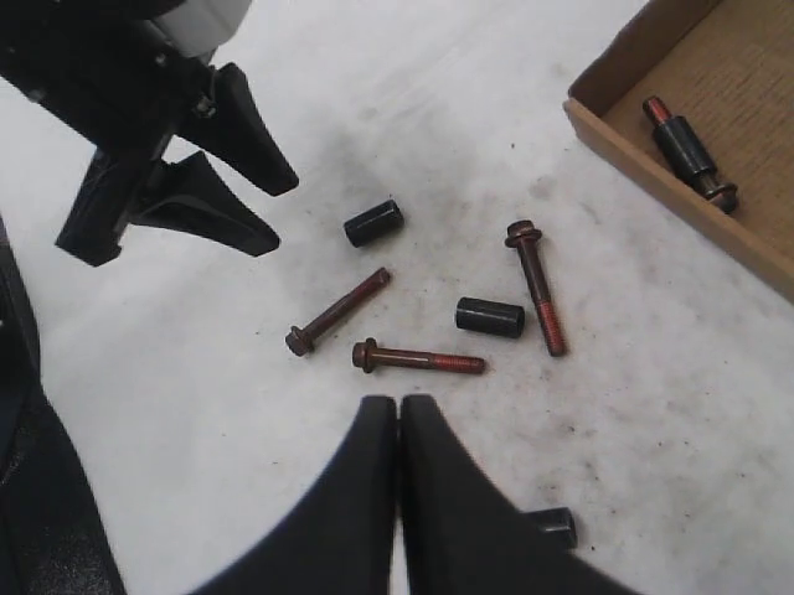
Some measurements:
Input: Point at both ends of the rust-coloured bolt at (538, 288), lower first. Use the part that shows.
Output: (560, 356) and (517, 221)
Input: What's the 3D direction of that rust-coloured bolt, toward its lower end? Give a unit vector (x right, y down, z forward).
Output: [0.22, 0.94, -0.27]
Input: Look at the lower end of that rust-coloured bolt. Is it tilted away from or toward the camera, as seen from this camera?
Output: toward
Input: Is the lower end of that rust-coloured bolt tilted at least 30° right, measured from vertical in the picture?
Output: no
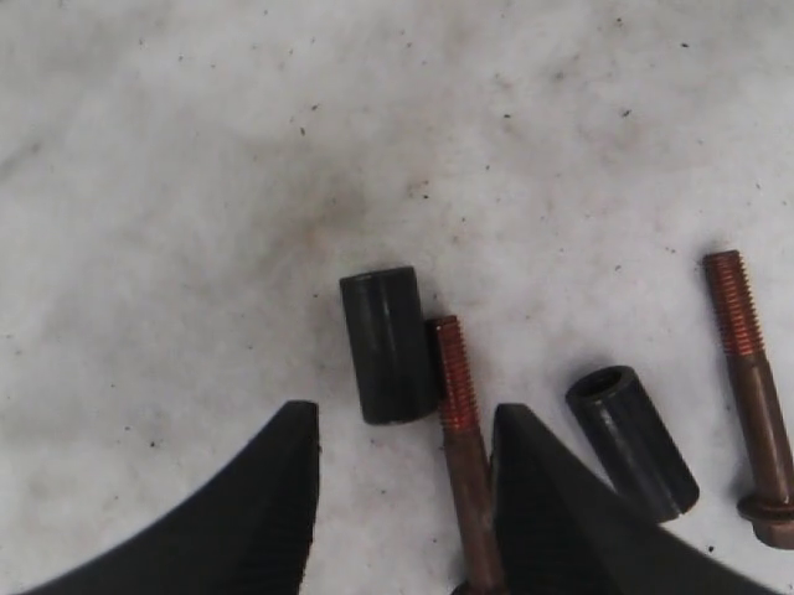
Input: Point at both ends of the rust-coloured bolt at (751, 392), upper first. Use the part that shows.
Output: (727, 252) and (776, 547)
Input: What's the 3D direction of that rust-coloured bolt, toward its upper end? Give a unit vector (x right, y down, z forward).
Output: [-0.15, -0.99, -0.02]
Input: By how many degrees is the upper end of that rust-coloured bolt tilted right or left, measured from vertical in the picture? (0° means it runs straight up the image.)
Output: 9° left
